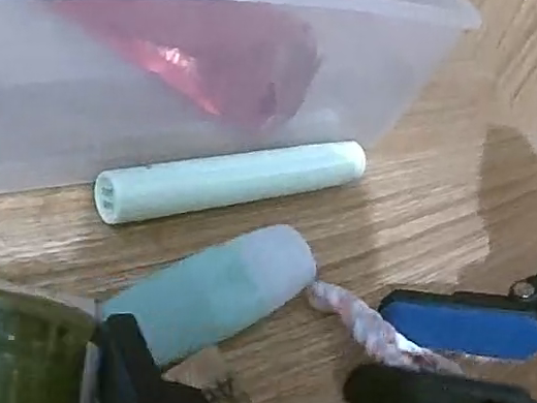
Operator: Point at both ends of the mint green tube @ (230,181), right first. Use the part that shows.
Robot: (366,159) and (94,202)
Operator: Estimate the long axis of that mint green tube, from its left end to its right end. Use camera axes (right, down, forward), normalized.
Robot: [0.75, -0.14, 0.65]
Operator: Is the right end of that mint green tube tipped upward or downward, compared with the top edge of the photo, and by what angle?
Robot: up by 9 deg
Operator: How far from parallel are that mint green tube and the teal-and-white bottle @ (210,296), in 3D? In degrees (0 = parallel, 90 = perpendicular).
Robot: 10 deg
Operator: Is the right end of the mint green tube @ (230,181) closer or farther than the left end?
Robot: farther
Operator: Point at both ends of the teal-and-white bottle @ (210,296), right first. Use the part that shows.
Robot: (309,246) and (109,341)
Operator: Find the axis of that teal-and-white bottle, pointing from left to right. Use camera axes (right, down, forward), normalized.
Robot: [0.66, -0.26, 0.70]
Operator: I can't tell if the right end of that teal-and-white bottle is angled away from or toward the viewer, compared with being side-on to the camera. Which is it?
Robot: away
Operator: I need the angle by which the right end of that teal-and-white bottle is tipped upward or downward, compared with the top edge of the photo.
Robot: up by 26 deg
